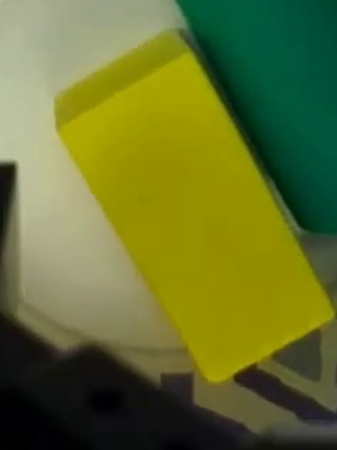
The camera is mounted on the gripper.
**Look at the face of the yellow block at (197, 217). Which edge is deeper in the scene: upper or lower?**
lower

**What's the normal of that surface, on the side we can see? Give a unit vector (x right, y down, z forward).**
x=0.05, y=0.29, z=-0.95

